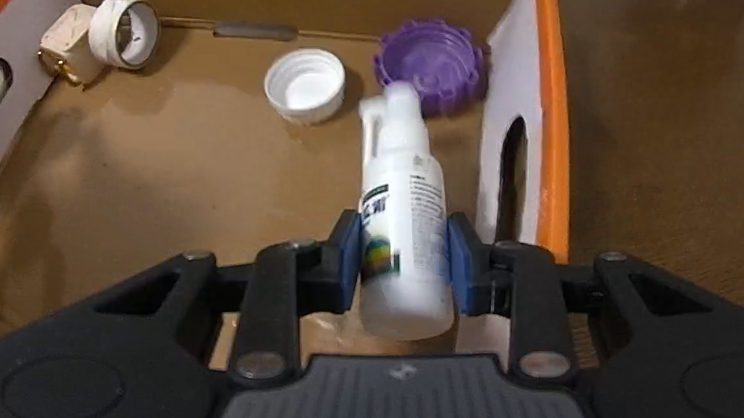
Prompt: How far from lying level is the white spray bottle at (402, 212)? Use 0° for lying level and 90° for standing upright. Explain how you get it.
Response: Ends: lower (412, 340); upper (391, 82)
Axis, upper to lower (right, down, forward): x=0.03, y=0.83, z=-0.55
Up: x=-0.08, y=-0.43, z=-0.90
Result: 8 deg

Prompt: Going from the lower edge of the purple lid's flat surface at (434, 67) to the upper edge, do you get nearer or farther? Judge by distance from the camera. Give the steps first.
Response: Normal (right, down, forward): x=-0.12, y=-0.31, z=-0.94
Result: Farther

